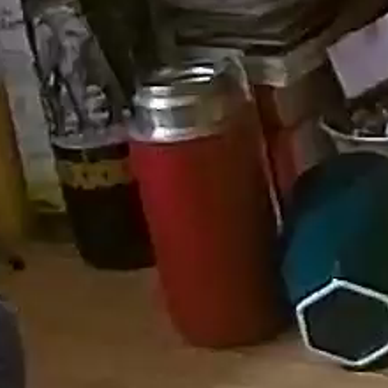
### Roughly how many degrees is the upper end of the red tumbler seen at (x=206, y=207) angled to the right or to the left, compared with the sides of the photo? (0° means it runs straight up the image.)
Left by 11°.

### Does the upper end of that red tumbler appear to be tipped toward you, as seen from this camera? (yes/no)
Yes.

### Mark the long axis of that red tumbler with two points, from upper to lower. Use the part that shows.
(x=181, y=67) and (x=235, y=347)

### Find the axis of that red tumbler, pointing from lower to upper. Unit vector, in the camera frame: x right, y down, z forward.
x=-0.17, y=-0.94, z=-0.29

